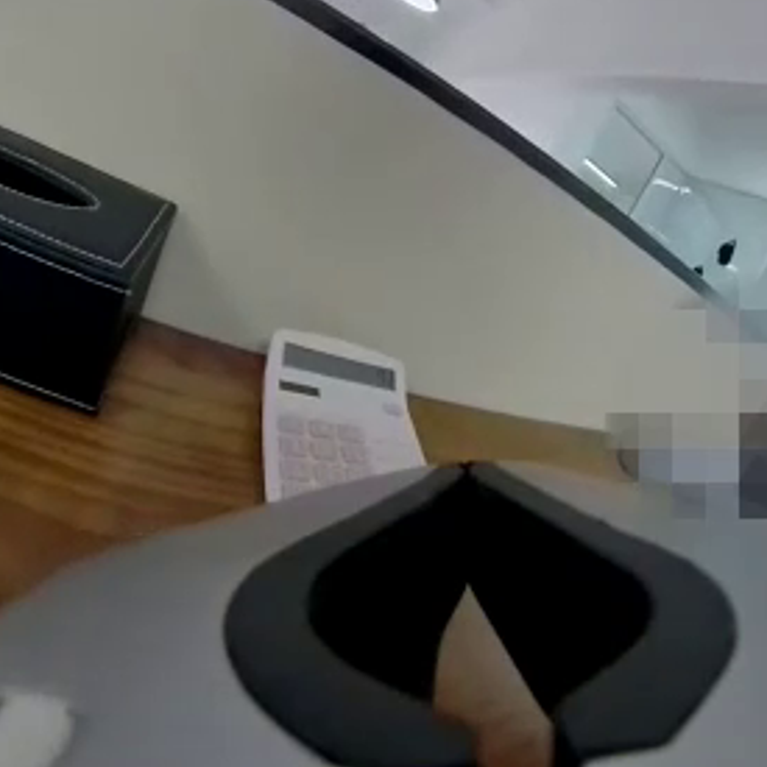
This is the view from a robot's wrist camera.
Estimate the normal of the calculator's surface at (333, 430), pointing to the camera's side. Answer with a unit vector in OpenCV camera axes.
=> [0.48, -0.64, -0.61]
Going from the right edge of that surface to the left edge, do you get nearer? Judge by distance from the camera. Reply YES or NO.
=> YES
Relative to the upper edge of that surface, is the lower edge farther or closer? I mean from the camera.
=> Closer.
